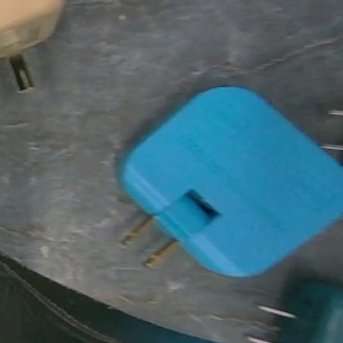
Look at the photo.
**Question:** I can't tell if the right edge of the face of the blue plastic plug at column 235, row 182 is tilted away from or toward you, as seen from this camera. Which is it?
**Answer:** away

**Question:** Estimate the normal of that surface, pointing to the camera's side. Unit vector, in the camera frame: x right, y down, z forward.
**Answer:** [0.24, 0.02, -0.97]

